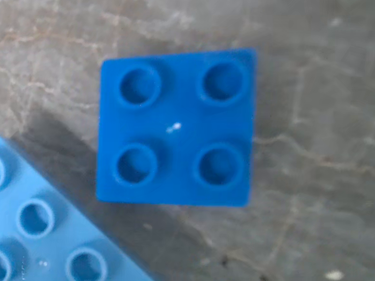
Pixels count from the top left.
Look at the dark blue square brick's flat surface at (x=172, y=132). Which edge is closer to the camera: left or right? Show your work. Normal (right, down, forward): [0.20, -0.08, -0.98]
Result: left
